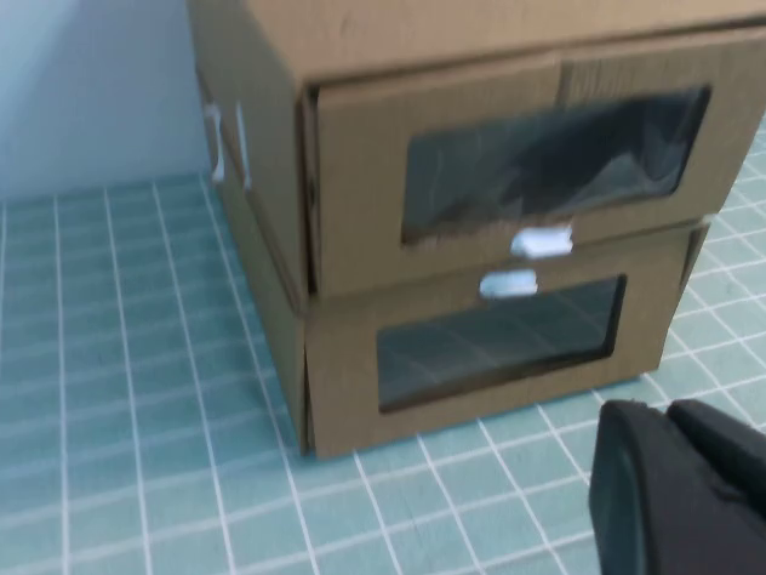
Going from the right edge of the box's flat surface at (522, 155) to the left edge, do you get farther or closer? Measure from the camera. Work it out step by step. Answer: Normal (right, down, forward): (0.34, 0.65, -0.68)
Result: Closer.
